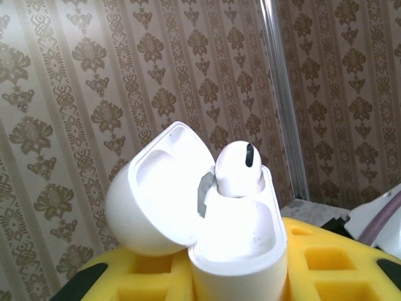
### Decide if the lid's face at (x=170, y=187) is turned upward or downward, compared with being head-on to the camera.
up

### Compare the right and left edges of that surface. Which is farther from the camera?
the right edge

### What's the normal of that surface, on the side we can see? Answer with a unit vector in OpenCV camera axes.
(0.72, -0.63, -0.28)

